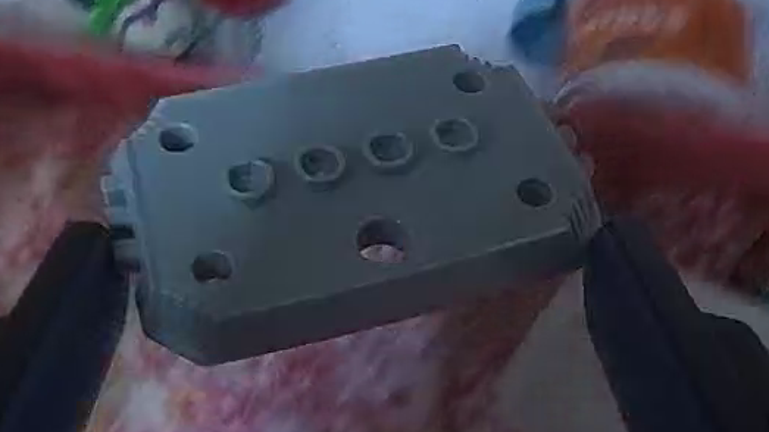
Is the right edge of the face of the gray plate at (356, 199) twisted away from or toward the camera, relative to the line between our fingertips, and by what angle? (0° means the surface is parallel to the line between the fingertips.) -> Away from the camera by 1°.
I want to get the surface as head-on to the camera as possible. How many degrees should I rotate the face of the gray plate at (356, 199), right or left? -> Turn it left by 1°.
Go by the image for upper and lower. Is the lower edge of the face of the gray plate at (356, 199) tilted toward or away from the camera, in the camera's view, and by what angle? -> Toward the camera by 35°.
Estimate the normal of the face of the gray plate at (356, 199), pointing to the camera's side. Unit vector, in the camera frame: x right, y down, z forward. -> x=0.04, y=-0.55, z=-0.83
